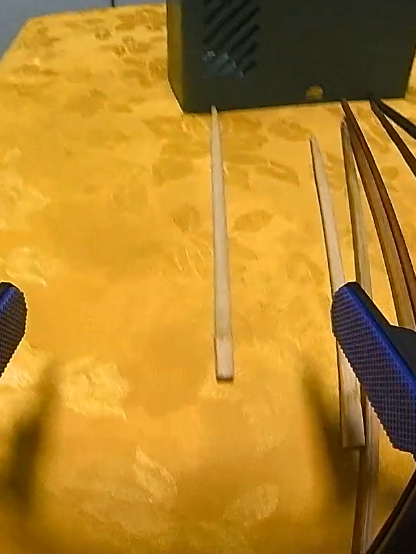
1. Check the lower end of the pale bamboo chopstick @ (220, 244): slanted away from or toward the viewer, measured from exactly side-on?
Toward
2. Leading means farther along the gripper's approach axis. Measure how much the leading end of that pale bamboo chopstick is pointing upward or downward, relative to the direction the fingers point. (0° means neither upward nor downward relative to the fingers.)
24° up
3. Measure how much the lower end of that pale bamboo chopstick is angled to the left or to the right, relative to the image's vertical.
2° right
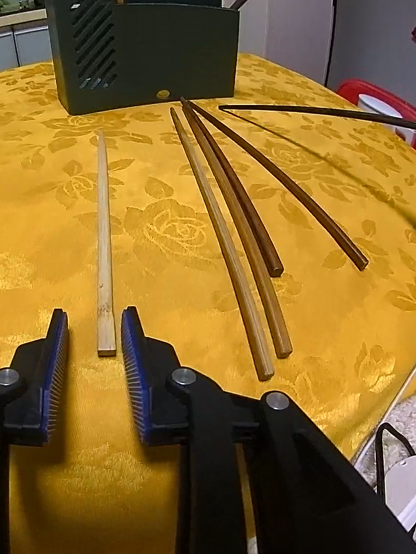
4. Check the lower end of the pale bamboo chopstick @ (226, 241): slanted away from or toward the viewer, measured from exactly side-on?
Toward
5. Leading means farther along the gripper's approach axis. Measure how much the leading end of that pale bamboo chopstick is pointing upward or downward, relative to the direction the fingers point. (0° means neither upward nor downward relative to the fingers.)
31° up
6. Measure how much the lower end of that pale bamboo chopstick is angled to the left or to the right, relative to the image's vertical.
20° right
